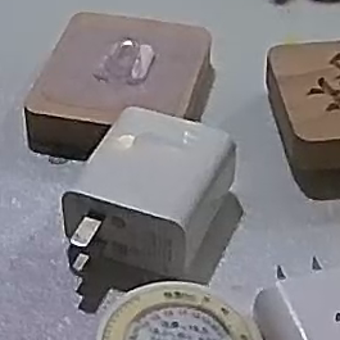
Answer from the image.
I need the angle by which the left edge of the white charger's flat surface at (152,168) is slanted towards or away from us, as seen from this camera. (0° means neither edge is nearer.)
away by 2 degrees
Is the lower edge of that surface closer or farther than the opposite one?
closer
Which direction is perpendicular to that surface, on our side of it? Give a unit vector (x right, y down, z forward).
[-0.01, -0.74, -0.68]
